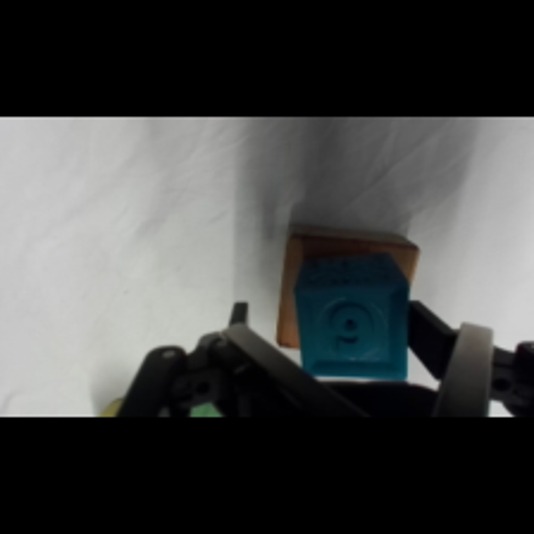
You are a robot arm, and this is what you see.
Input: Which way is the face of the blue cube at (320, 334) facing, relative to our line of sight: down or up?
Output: down
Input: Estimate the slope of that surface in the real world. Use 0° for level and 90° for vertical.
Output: 7 degrees
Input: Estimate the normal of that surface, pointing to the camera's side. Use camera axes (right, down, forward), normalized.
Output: x=-0.11, y=0.18, z=-0.98
